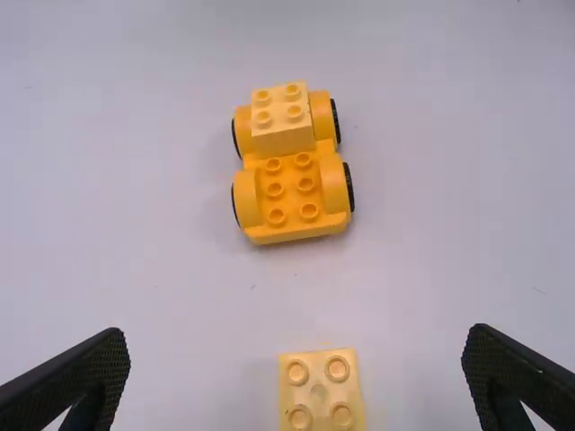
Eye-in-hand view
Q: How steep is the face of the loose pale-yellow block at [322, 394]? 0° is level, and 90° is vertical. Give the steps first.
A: Normal (right, down, forward): [-0.16, -0.49, -0.86]
Up: [-0.17, -0.50, -0.85]
Result: 1 deg
